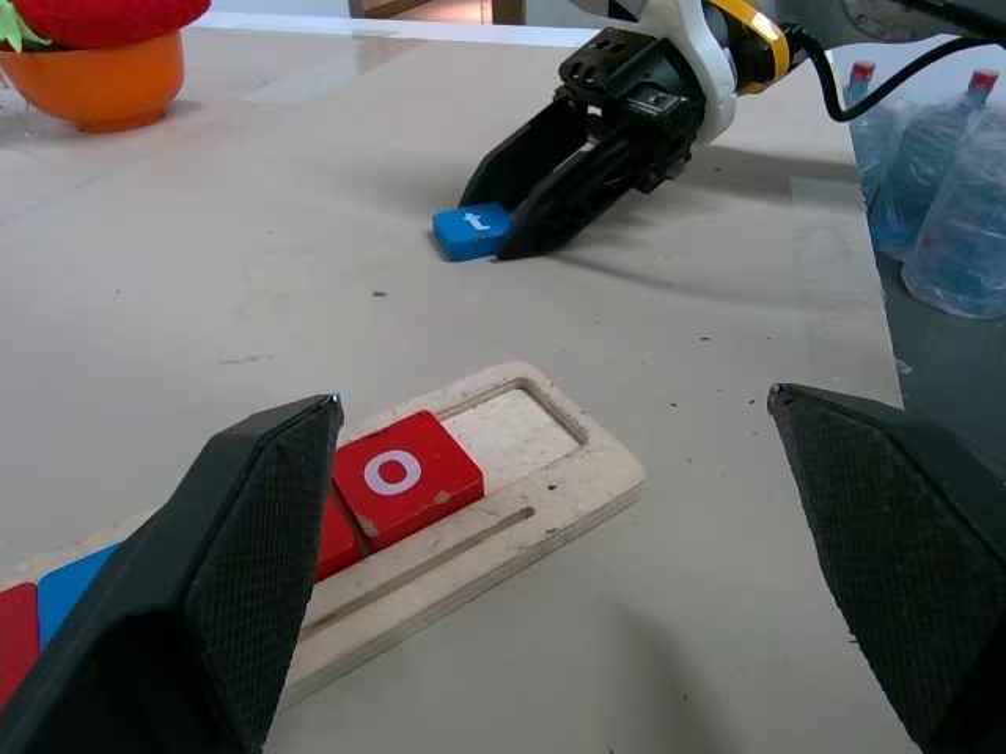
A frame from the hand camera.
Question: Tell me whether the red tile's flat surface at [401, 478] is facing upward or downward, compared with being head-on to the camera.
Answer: Upward.

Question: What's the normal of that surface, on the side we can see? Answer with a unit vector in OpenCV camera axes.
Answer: x=-0.01, y=-0.76, z=-0.65

